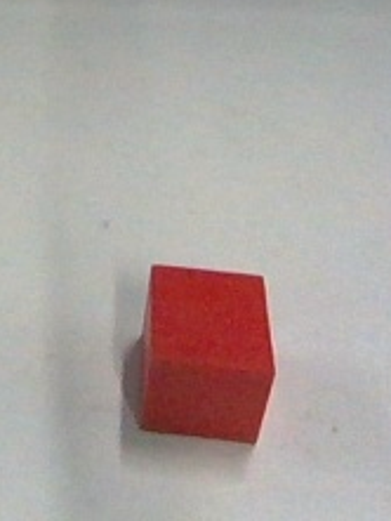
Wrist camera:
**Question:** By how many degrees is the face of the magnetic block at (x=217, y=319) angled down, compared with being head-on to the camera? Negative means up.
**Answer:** -36

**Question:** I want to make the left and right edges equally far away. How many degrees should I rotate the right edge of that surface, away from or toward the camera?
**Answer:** Turn it toward the camera by 7 degrees.

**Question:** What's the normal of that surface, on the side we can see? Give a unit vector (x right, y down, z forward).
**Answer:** [0.08, -0.63, -0.77]

